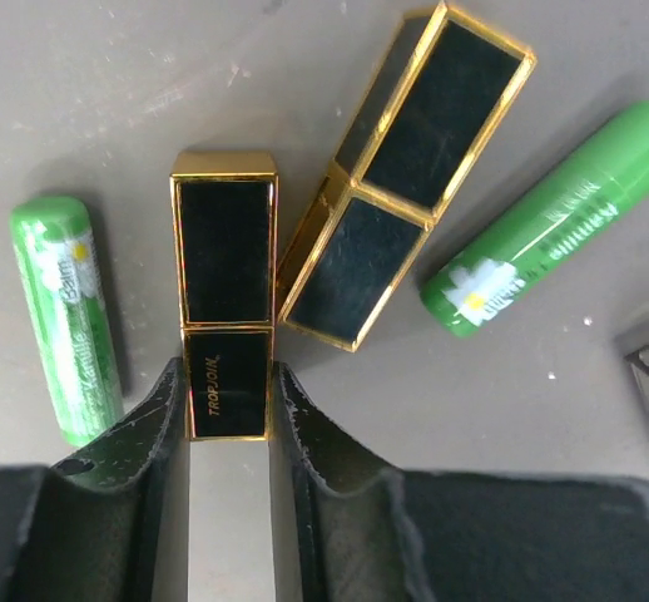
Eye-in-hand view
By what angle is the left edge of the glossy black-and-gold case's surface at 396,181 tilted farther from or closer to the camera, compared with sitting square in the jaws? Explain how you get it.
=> Normal (right, down, forward): [0.16, 0.46, -0.87]
Line between the fingertips: [0.99, 0.01, 0.17]
Result: Closer to the camera by 1 degree
